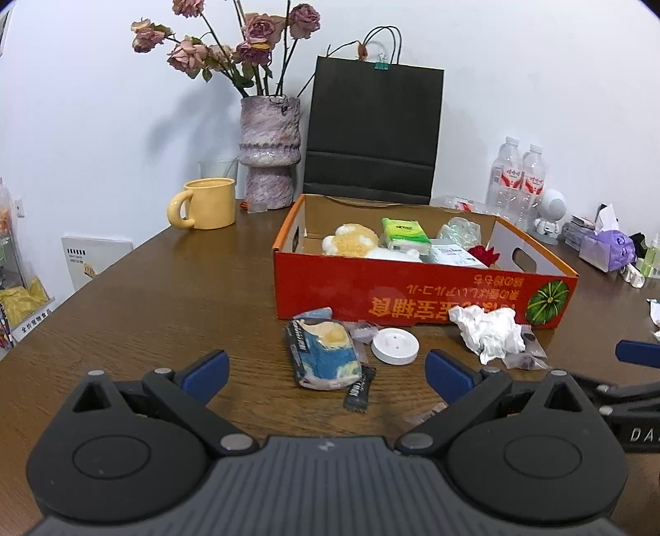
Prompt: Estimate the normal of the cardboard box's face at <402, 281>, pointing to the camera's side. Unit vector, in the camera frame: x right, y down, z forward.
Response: x=-0.03, y=0.46, z=-0.89

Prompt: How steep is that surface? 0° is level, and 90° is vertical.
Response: 88°

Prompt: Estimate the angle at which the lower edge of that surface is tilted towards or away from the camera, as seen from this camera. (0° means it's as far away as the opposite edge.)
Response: 31° away

